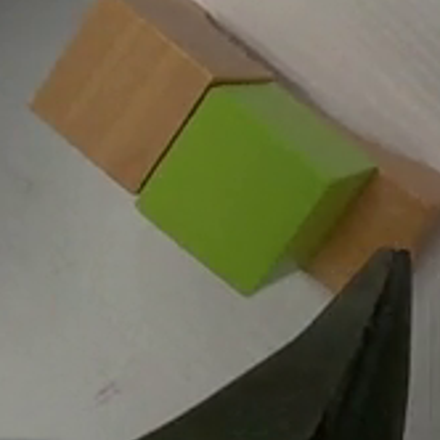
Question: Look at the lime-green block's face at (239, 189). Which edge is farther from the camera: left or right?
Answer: the left edge

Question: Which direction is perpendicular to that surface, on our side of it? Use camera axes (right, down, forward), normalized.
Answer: (-0.44, 0.13, -0.89)

